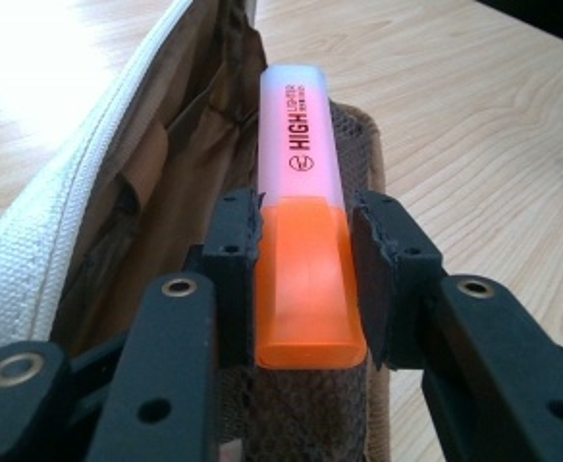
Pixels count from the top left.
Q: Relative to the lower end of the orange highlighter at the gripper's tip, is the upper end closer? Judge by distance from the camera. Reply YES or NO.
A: NO
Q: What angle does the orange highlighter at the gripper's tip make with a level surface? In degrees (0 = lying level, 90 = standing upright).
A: 3°
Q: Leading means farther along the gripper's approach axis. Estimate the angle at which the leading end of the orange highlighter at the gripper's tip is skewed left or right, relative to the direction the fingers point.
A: 0°
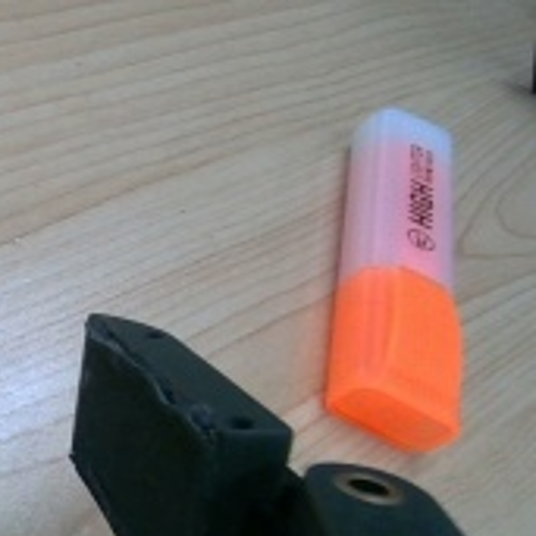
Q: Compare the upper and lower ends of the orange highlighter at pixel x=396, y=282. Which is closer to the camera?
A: lower
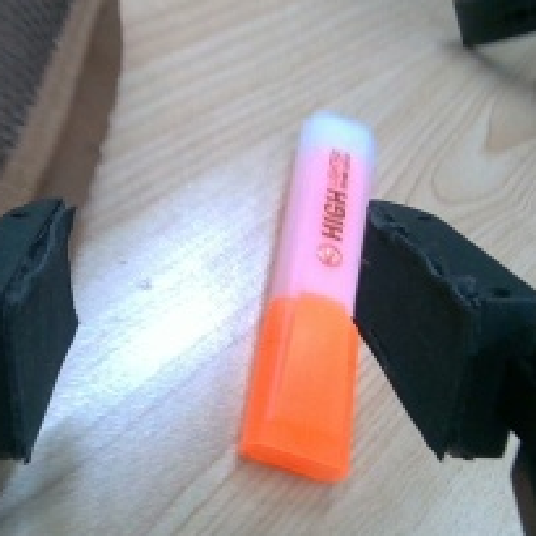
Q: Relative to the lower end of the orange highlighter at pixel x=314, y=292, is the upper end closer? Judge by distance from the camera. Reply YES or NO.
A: NO
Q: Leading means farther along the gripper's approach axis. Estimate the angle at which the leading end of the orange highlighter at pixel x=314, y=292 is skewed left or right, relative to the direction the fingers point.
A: 18° right
